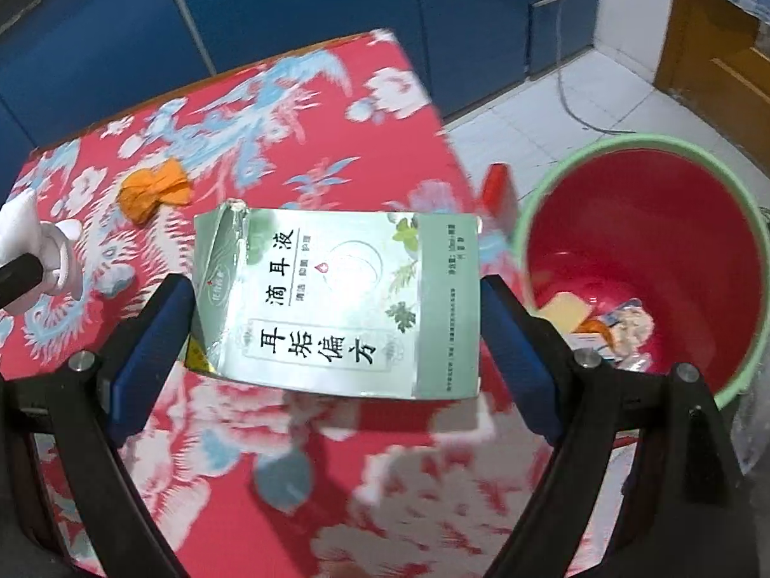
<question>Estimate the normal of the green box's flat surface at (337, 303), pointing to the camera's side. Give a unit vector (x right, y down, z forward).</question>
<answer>x=-0.01, y=-0.23, z=-0.97</answer>
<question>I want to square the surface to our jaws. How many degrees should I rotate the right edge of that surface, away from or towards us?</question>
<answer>turn it 7° away from us</answer>
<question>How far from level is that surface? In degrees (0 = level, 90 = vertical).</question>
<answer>14°</answer>
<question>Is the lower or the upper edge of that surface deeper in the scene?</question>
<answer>upper</answer>
